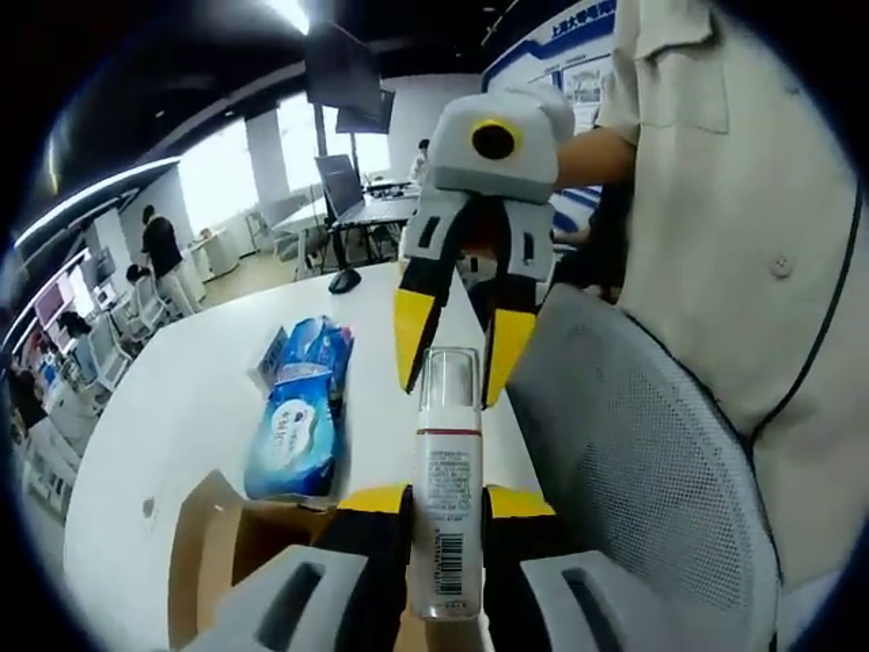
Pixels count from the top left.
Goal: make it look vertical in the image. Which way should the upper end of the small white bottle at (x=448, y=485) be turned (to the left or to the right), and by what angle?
turn it 1° left
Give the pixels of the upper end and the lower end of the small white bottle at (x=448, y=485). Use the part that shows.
(x=450, y=348) and (x=446, y=619)
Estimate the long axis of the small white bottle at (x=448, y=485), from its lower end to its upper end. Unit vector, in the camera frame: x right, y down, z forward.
x=0.04, y=-0.80, z=0.60
